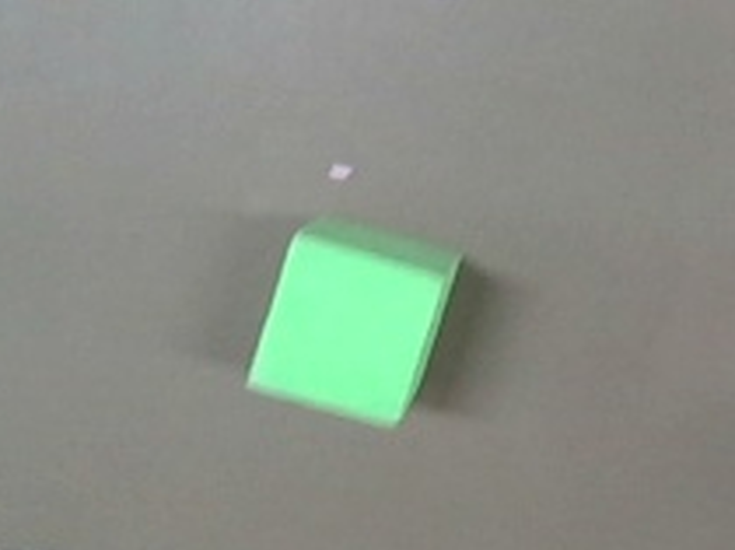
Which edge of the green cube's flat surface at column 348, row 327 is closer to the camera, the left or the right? Right
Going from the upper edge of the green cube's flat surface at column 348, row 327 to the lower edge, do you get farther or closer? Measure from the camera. Farther
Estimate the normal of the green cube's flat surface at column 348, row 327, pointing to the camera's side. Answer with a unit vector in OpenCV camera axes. x=-0.16, y=0.14, z=-0.98
